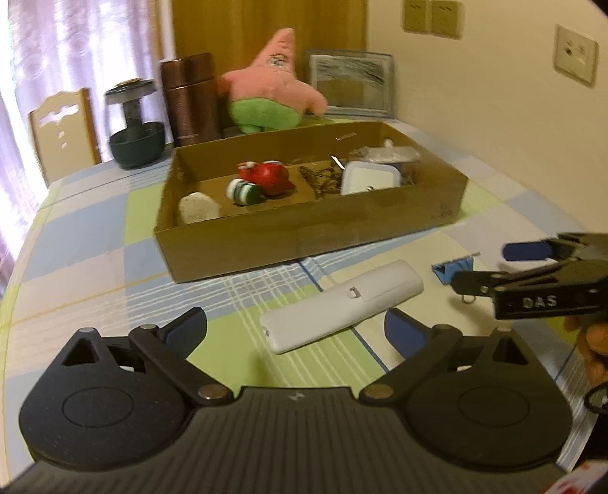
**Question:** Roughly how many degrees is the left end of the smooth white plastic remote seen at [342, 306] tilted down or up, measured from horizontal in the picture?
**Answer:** down by 24°

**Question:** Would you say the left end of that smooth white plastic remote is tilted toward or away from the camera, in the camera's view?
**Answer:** toward the camera

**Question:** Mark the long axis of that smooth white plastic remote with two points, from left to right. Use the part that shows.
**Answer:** [266, 338] and [417, 270]

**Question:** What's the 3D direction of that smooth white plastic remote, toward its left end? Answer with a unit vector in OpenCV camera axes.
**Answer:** x=-0.91, y=0.34, z=-0.22

